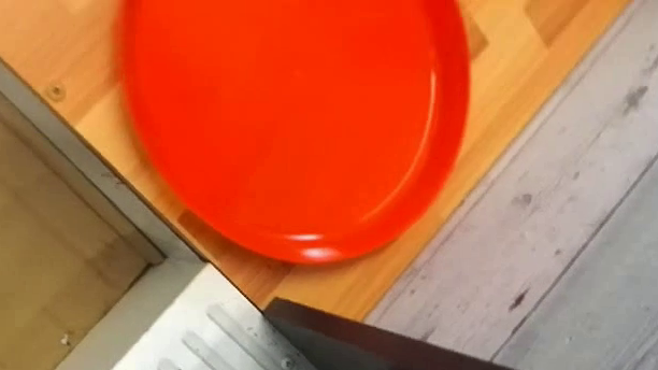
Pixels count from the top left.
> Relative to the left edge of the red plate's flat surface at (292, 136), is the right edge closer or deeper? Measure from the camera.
deeper
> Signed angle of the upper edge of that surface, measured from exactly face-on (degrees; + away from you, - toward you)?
5
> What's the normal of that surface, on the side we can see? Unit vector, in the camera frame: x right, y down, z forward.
[0.40, -0.02, -0.92]
